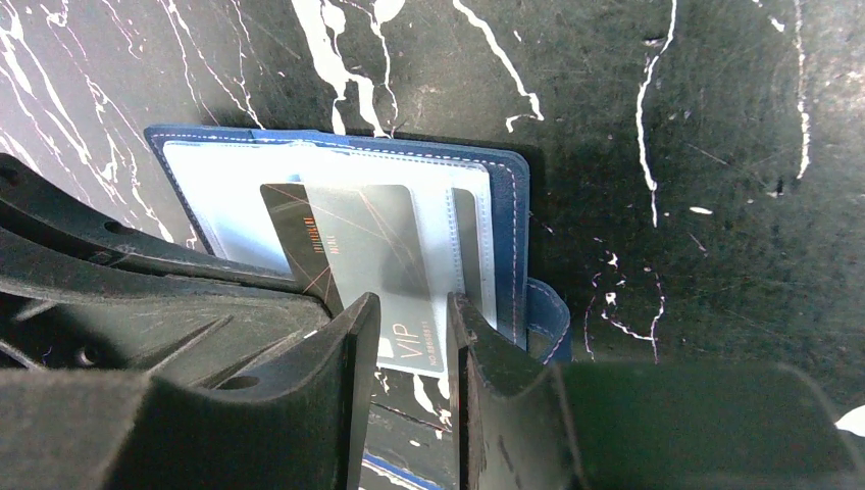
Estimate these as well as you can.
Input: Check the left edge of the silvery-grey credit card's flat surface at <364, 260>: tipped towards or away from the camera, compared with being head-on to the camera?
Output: Away.
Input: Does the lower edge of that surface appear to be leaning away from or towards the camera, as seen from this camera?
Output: Away.
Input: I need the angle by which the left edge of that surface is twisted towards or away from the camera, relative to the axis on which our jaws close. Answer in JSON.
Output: {"direction": "away", "degrees": 22}
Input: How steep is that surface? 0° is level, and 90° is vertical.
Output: 8°.
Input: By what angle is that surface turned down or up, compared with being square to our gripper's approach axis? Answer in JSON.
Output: {"direction": "up", "degrees": 13}
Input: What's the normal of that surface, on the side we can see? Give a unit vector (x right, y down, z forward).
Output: [-0.37, 0.55, -0.75]
